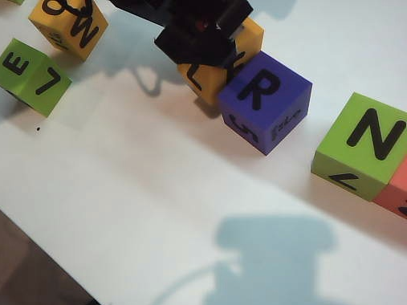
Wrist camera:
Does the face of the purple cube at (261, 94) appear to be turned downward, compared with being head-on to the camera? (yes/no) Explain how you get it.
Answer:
Normal (right, down, forward): (-0.19, -0.35, -0.92)
Result: no
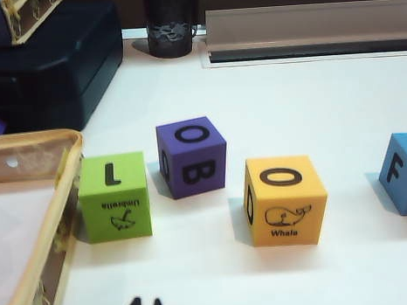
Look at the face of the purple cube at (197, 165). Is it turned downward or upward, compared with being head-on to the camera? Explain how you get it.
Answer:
Normal (right, down, forward): (0.34, 0.52, -0.78)
Result: down
